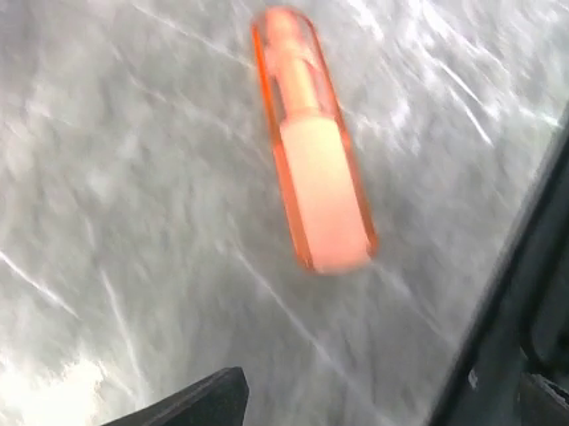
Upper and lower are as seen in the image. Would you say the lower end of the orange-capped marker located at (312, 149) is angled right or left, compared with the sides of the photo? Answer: Right.
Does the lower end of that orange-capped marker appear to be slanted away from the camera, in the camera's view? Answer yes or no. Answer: No.
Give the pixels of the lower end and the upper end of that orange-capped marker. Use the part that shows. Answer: (343, 271) and (276, 7)
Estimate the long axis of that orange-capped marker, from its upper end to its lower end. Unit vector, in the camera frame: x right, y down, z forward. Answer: [0.22, 0.95, -0.22]
